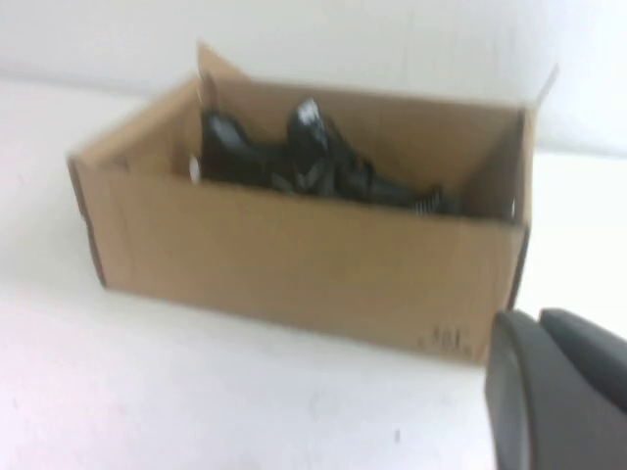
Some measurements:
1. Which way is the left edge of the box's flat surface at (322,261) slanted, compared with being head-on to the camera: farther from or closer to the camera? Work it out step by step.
Normal (right, down, forward): (-0.30, 0.54, -0.78)
Result: farther
